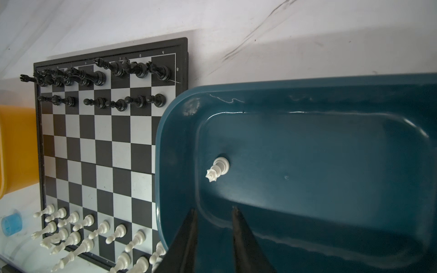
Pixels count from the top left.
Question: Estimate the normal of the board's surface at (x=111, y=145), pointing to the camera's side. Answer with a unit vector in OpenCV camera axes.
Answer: (-0.29, 0.09, -0.95)

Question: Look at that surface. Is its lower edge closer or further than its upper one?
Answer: Further.

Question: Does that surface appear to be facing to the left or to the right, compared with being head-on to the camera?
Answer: Left.

